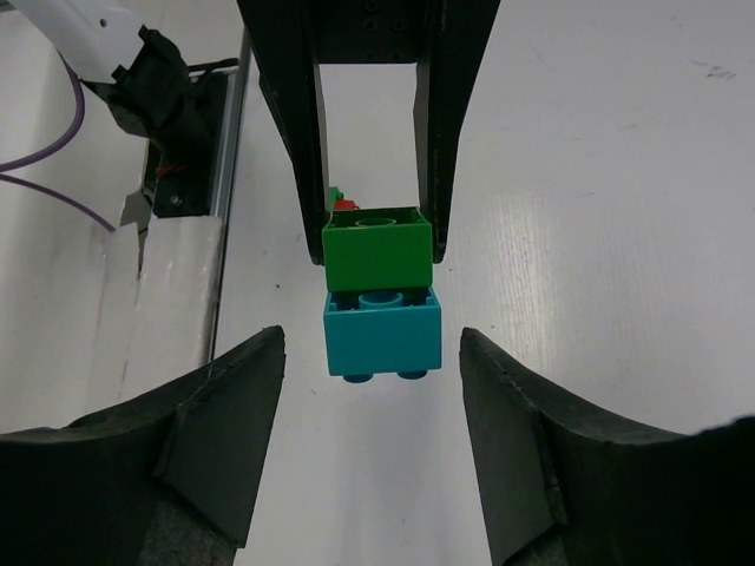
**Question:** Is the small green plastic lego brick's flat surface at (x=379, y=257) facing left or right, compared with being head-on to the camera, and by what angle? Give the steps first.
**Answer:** Normal (right, down, forward): x=0.03, y=0.31, z=-0.95
Result: 2 degrees right

